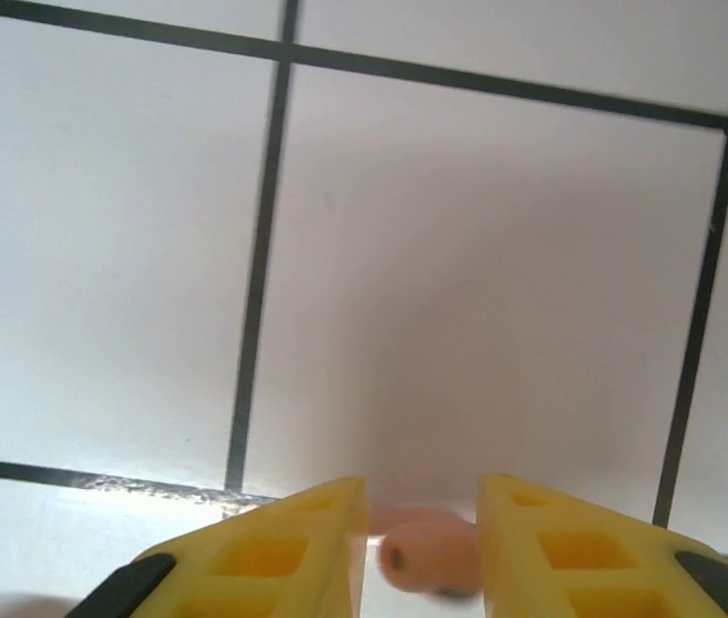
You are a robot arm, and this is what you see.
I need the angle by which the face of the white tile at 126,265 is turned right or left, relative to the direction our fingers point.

2° right

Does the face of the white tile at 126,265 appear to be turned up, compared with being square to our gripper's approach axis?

Yep

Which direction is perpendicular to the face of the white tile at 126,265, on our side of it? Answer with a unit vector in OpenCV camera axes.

[-0.07, 0.08, -0.99]

